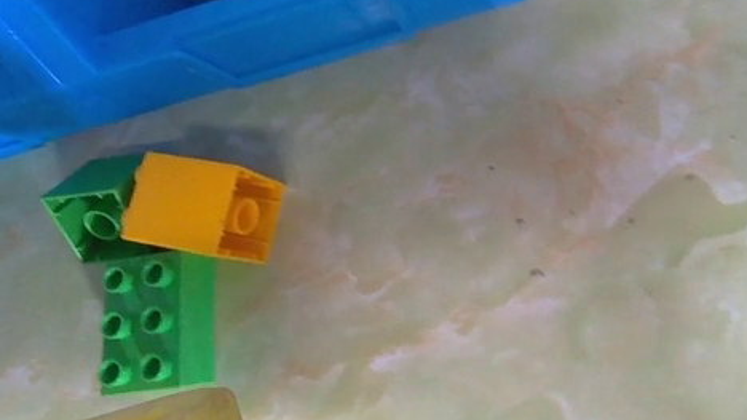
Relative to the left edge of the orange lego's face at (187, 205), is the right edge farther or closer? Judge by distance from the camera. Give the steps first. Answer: Normal (right, down, forward): x=-0.38, y=-0.18, z=-0.91
Result: closer
